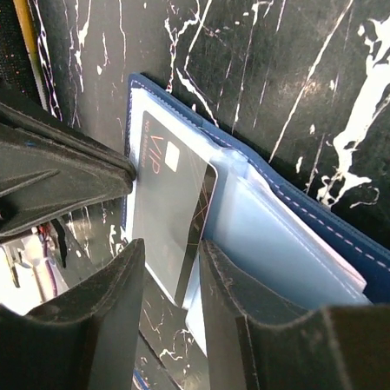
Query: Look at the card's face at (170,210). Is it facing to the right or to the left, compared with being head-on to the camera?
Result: Left.
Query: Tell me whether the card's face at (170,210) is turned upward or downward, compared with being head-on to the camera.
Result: Down.
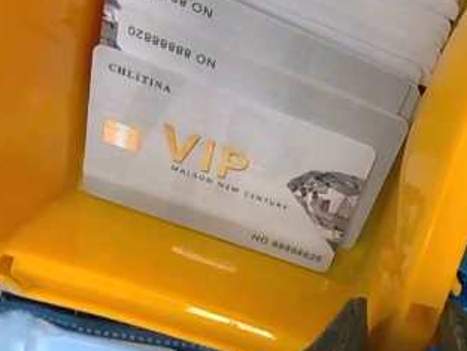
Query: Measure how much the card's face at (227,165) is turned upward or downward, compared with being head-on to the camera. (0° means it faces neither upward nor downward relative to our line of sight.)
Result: Down by 23 degrees.
